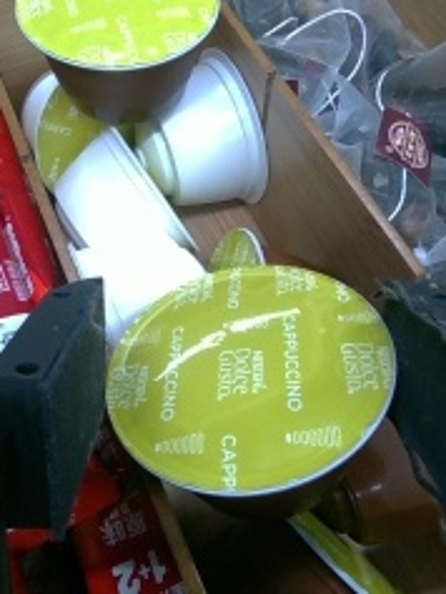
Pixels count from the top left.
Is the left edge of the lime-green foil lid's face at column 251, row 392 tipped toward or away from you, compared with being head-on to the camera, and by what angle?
Away by 3 degrees

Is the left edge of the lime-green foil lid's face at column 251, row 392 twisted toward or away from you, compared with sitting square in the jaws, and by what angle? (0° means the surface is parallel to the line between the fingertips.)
Away by 7 degrees

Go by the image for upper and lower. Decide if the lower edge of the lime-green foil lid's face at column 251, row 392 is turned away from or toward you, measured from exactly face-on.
Toward

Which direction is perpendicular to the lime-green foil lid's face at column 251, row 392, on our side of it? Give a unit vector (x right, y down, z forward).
x=-0.09, y=-0.72, z=-0.69

